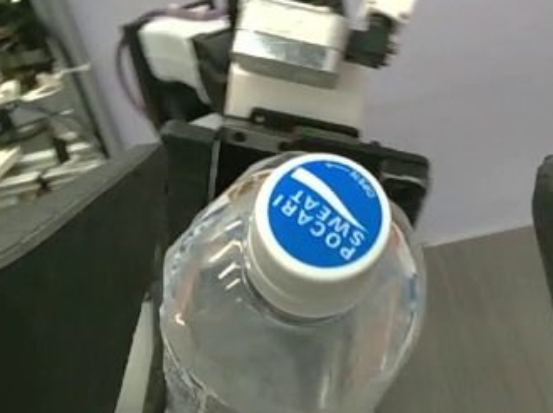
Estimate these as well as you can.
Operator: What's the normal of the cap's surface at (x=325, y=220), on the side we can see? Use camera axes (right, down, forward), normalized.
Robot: x=-0.01, y=-0.27, z=-0.96
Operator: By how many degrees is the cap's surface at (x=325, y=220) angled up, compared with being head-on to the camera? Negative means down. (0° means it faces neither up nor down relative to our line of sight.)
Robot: 15
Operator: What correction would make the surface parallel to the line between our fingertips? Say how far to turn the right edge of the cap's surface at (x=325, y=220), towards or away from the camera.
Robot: turn it towards the camera by 6 deg
